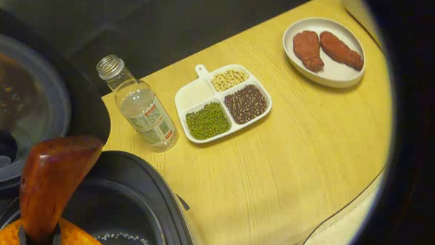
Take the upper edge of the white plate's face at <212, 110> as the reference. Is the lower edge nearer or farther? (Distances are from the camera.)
nearer
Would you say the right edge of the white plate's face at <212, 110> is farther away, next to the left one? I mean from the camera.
no
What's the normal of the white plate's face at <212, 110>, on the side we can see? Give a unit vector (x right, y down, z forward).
[-0.25, -0.62, -0.75]
